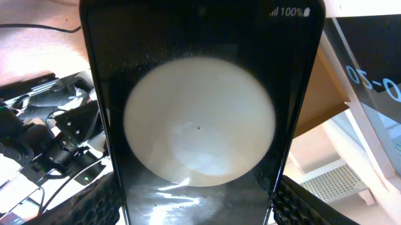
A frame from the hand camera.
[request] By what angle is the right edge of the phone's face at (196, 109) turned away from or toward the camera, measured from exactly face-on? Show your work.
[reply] Normal (right, down, forward): [-0.03, 0.42, -0.91]
Result: 3 deg toward the camera
